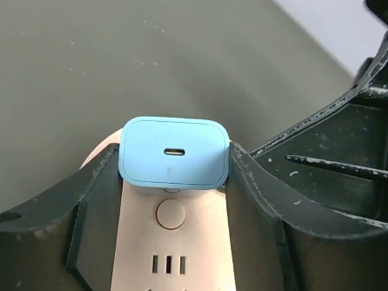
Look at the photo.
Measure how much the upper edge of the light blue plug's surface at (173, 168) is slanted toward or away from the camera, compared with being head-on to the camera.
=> away by 2 degrees
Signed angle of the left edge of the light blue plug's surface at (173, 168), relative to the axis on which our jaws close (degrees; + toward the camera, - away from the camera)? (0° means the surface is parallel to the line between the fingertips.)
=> 0
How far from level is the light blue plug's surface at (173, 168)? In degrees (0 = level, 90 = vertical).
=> 35 degrees
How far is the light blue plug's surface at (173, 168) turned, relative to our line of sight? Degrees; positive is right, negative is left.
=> 0
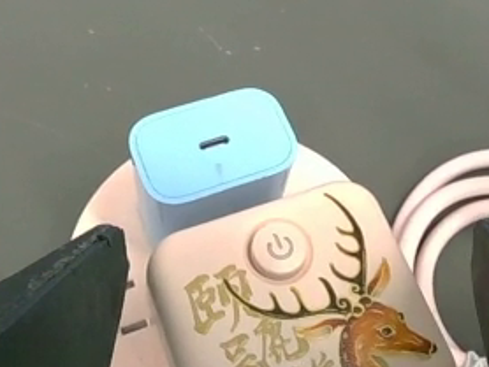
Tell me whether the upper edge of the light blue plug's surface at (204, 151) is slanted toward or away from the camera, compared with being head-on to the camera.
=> away
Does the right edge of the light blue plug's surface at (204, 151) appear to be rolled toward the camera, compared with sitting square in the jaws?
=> no
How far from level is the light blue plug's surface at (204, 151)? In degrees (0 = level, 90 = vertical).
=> 1 degree
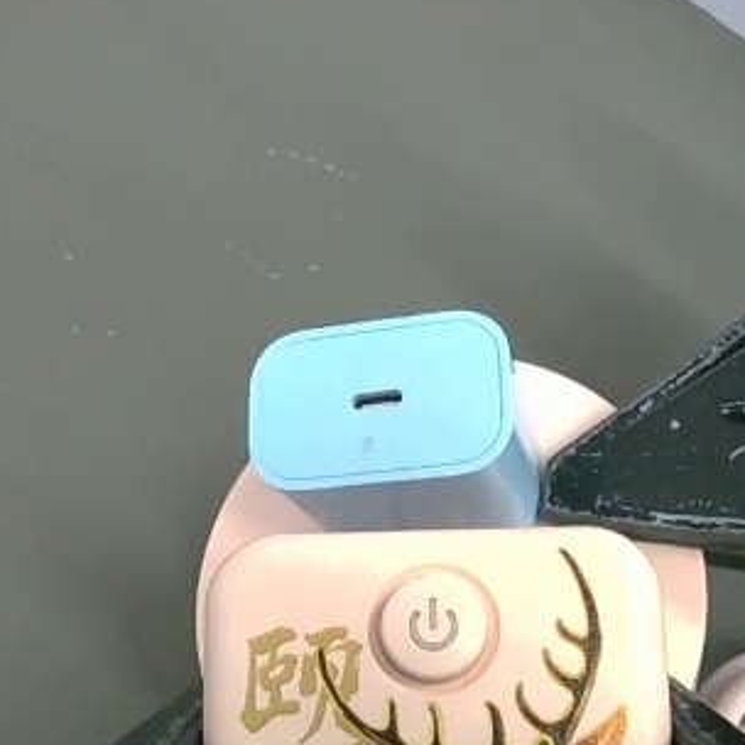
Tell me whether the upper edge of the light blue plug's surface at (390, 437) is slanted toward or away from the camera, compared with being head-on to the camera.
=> away
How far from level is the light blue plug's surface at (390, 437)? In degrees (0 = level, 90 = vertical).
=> 29 degrees
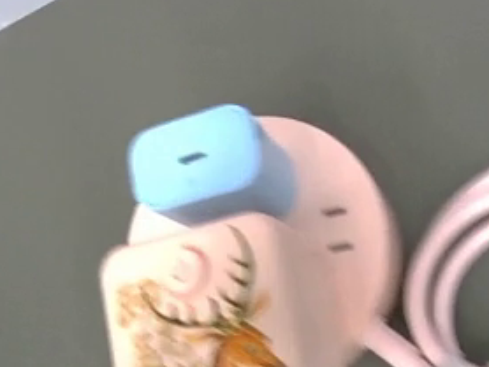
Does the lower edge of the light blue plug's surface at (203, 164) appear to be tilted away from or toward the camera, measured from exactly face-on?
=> toward
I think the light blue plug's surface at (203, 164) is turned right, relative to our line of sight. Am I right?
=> no
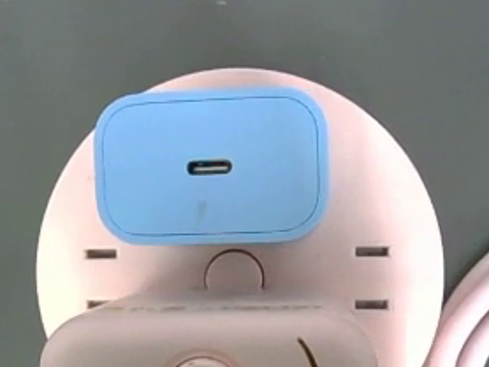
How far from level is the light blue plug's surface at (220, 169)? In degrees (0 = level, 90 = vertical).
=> 3 degrees
